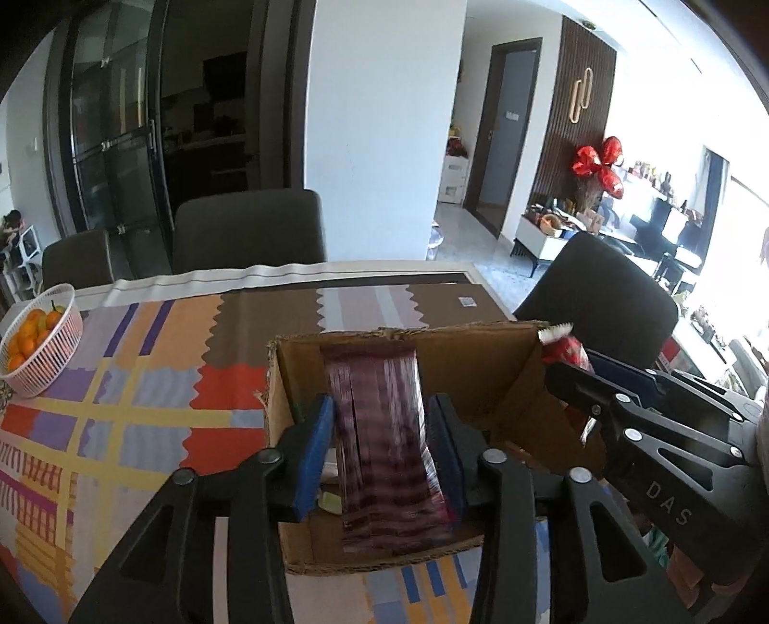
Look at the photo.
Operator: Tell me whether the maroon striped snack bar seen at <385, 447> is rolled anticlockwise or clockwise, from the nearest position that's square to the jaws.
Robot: anticlockwise
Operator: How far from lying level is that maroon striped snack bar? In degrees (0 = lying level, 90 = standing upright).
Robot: 19°
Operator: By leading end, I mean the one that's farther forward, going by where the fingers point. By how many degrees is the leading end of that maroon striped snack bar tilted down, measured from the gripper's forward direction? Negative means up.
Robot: -47
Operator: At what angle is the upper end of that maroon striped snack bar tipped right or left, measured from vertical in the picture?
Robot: left by 7°
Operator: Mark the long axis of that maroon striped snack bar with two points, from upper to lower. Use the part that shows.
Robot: <373, 340> and <397, 552>
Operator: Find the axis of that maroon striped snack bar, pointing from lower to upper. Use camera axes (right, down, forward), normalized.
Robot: x=-0.11, y=-0.86, z=0.50
